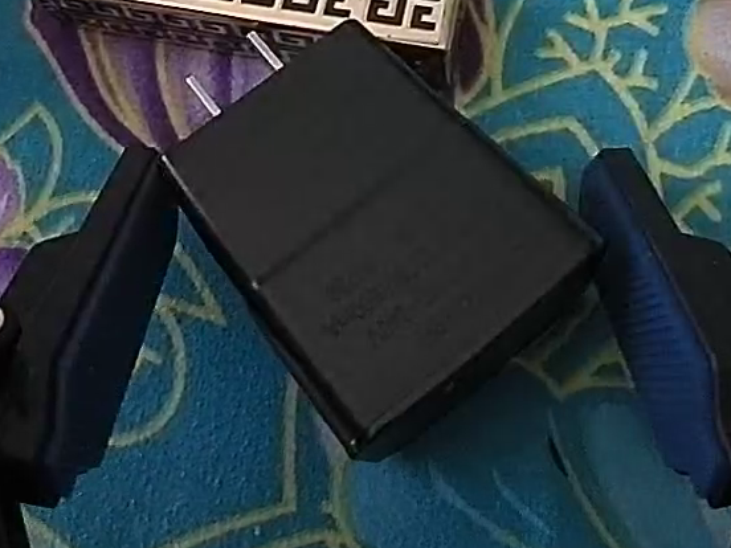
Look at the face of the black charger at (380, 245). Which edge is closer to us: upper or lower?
lower
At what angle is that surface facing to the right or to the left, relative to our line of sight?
7° left
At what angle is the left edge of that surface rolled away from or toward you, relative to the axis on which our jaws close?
8° away
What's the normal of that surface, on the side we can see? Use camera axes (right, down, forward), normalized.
[-0.14, -0.28, -0.95]
